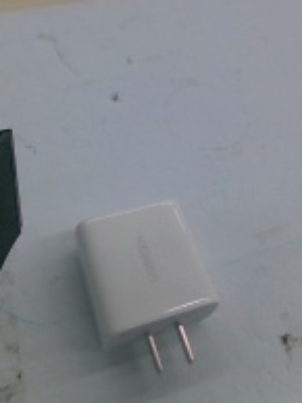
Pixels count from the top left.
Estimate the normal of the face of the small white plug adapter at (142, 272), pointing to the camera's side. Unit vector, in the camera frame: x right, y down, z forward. x=0.05, y=-0.51, z=-0.86
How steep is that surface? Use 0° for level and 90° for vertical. 4 deg
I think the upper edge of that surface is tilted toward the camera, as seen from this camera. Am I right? No
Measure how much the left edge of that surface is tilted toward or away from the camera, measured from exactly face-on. 2 deg toward
